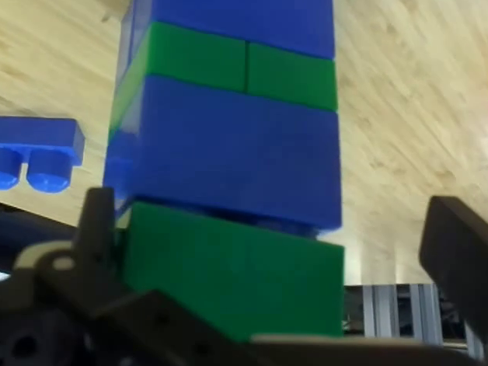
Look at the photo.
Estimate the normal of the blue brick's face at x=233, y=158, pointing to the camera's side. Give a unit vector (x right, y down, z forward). [0.36, -0.30, -0.88]
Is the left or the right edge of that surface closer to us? The left edge.
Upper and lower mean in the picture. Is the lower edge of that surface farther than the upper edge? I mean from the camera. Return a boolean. False
